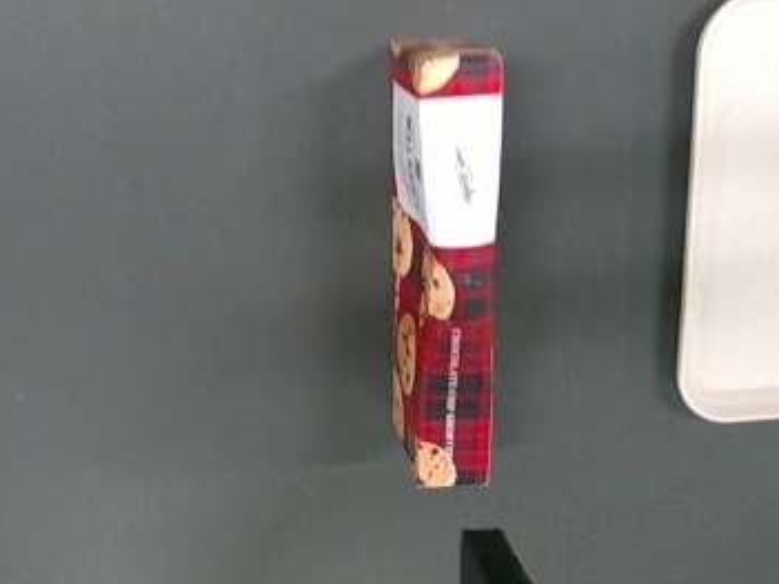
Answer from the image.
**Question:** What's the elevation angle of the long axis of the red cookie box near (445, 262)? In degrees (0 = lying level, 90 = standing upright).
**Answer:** 2 degrees

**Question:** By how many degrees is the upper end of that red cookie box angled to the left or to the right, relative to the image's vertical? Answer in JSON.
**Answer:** {"direction": "right", "degrees": 1}

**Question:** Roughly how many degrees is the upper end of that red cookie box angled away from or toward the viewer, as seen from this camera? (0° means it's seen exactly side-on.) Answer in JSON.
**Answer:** {"direction": "toward", "degrees": 22}

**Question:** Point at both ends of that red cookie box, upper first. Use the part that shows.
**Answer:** (450, 38) and (440, 487)

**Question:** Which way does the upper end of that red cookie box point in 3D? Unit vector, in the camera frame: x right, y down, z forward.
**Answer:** (0.00, -0.93, -0.38)

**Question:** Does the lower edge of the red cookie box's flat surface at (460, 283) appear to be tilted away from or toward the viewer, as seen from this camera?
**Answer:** Away

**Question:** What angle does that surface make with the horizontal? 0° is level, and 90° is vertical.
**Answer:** 4 degrees

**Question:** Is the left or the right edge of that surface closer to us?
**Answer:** The left edge

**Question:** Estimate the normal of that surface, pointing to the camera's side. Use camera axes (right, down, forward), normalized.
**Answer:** (0.07, 0.36, -0.93)

